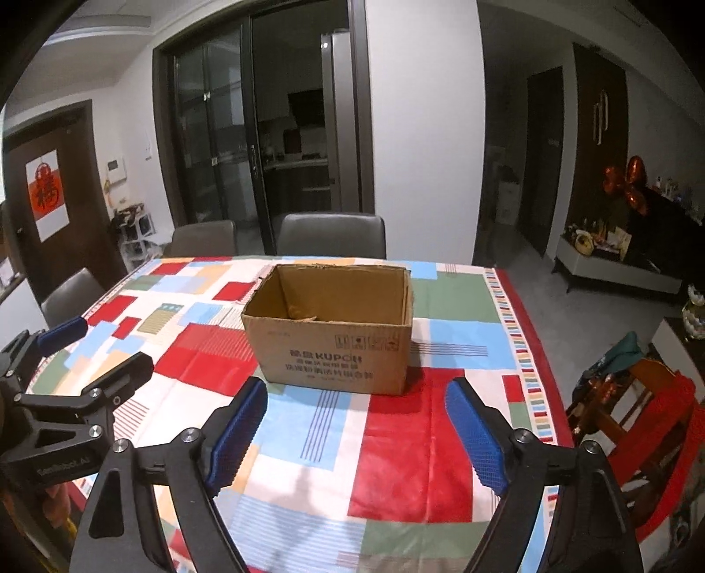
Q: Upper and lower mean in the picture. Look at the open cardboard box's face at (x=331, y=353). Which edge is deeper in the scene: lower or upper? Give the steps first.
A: Normal (right, down, forward): [-0.15, 0.55, -0.82]
Result: lower
